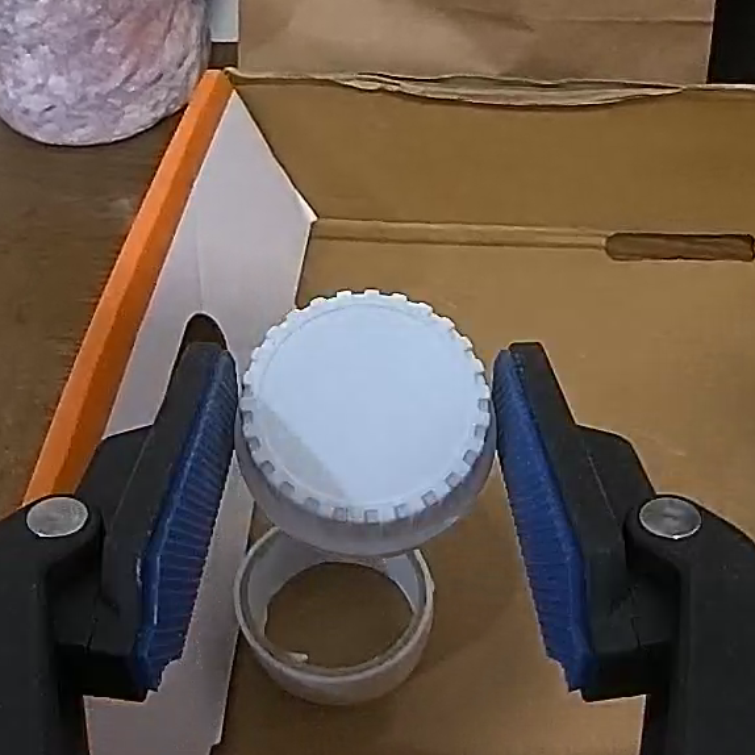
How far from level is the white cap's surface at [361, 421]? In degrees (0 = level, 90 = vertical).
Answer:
12 degrees
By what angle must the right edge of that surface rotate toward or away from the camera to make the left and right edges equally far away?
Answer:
turn it 3 degrees away from the camera
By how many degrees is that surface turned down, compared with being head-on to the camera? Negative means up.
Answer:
-22
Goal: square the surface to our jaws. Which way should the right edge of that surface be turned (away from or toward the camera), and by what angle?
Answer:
turn it 3 degrees away from the camera
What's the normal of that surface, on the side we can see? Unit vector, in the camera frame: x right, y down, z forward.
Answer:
x=-0.02, y=-0.42, z=-0.91
